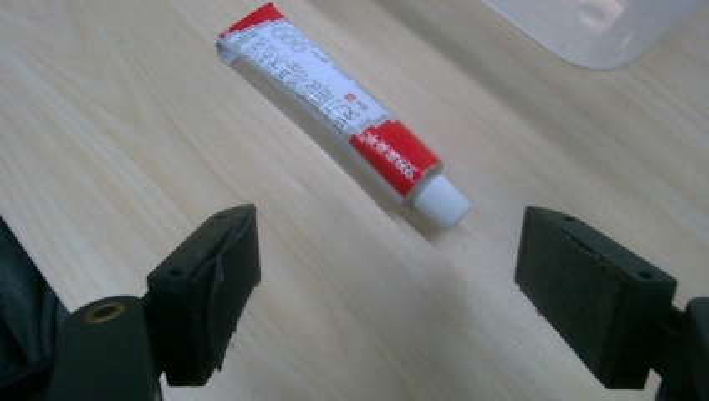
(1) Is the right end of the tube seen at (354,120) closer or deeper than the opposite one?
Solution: closer
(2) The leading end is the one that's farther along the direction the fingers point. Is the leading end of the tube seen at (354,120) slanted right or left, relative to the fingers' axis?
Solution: left
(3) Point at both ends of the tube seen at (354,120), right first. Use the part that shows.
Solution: (459,218) and (237,11)
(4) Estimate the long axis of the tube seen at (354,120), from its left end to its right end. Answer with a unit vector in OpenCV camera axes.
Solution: (0.66, 0.69, -0.32)
